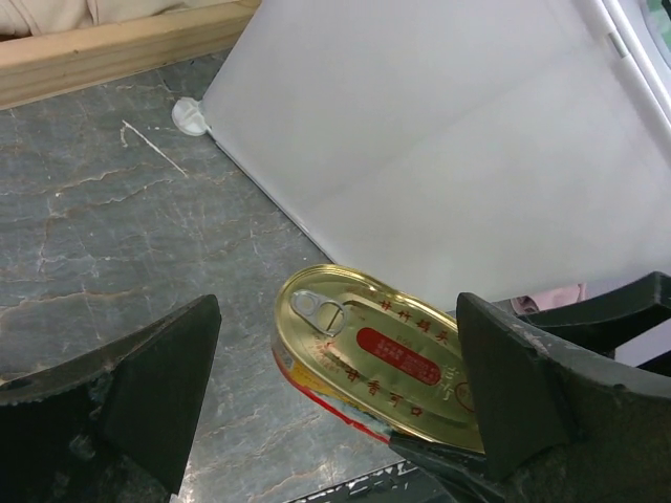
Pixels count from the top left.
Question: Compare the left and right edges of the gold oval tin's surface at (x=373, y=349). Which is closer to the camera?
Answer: Left

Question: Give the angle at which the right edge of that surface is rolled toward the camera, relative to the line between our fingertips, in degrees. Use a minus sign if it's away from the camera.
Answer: -12

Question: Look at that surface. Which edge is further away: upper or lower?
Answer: Upper

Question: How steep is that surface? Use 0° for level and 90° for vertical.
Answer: 27°

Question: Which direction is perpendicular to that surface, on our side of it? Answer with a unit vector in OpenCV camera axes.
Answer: (0.19, -0.48, -0.86)

